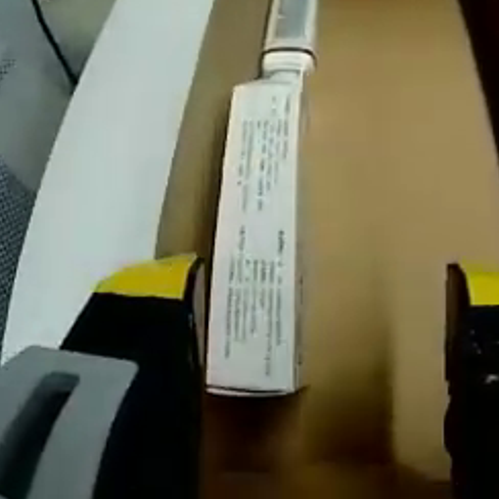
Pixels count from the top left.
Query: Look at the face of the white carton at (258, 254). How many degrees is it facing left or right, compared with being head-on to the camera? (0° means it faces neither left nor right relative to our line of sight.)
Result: 12° left
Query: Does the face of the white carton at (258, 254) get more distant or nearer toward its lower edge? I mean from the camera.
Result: nearer
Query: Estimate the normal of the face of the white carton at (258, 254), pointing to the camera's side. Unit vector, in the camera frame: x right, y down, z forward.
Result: (-0.21, -0.26, -0.94)
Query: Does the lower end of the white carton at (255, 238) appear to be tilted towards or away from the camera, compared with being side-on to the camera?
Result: towards
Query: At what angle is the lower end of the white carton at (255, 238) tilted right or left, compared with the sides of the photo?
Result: 2° left
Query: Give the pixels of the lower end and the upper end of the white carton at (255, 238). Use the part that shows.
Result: (254, 396) and (262, 78)
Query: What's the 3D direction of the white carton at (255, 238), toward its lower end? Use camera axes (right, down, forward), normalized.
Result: (-0.04, 0.97, -0.25)
